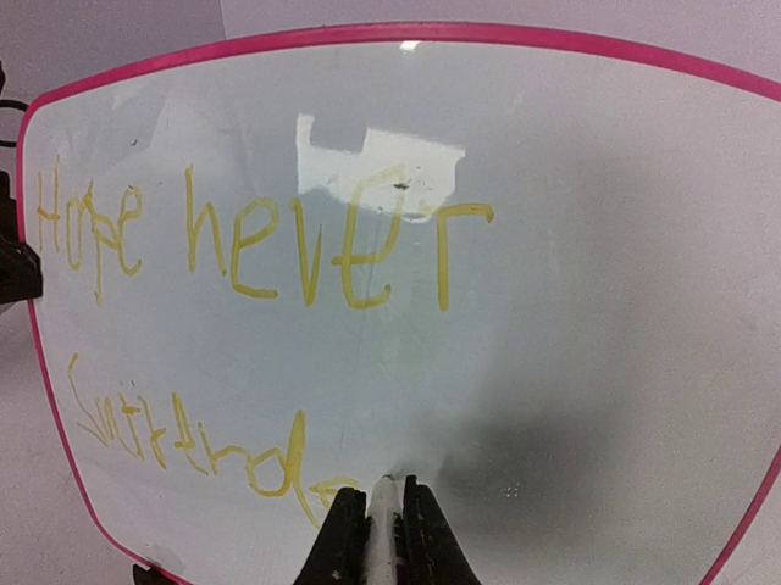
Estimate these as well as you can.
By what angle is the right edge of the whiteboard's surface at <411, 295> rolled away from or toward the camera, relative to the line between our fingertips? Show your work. Normal (right, down, forward): (-0.22, 0.24, -0.94)
Line between the fingertips: (1.00, -0.01, 0.02)
Result: toward the camera by 14°
